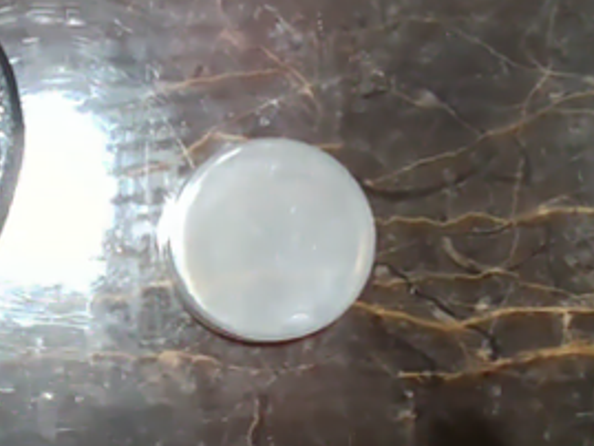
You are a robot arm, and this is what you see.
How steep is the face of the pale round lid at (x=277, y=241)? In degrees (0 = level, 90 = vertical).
3°.
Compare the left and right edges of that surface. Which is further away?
Right.
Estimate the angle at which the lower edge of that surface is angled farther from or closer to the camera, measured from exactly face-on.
3° closer.
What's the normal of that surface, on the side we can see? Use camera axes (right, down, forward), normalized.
(0.19, -0.07, -0.98)
